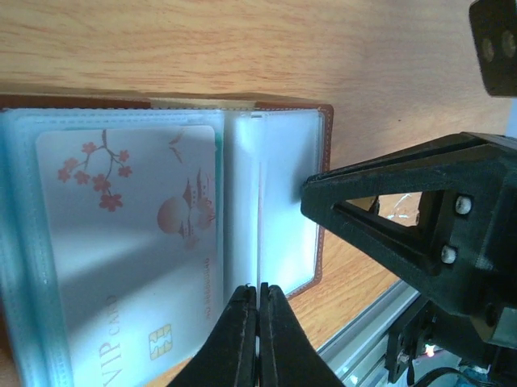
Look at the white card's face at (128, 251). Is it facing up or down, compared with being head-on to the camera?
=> down
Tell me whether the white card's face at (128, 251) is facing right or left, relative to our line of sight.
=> right
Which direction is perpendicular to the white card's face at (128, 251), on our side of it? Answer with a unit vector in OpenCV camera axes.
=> x=0.70, y=0.23, z=-0.68
